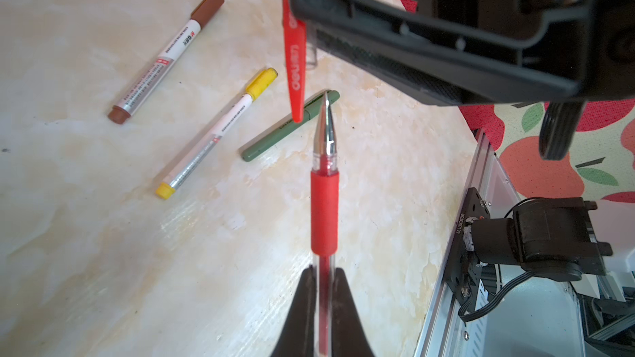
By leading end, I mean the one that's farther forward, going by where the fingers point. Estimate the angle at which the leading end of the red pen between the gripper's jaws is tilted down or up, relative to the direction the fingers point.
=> 72 degrees up.
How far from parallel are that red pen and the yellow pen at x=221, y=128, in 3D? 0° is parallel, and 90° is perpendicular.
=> 50 degrees.
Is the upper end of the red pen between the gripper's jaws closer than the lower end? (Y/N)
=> Y
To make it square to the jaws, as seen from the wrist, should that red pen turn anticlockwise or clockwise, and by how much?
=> 0 degrees.
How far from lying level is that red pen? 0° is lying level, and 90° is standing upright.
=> 23 degrees.
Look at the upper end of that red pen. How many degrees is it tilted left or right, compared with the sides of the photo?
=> 0 degrees.
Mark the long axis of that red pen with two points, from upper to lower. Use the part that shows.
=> x=325, y=92 and x=323, y=356
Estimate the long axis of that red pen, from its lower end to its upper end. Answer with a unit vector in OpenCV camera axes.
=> (0.00, -0.96, -0.26)
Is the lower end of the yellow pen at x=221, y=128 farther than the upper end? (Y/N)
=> N
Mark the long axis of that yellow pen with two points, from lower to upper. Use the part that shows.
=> x=159, y=196 and x=274, y=69
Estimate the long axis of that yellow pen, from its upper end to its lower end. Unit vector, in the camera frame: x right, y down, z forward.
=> (-0.42, 0.79, -0.45)
